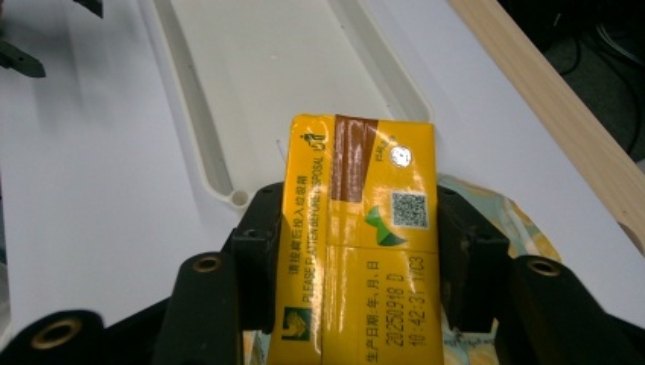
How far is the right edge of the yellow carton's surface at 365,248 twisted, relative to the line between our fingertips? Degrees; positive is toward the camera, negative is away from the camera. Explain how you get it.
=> Normal (right, down, forward): [0.00, -0.36, -0.93]
Line between the fingertips: [1.00, 0.01, 0.01]
Result: 1
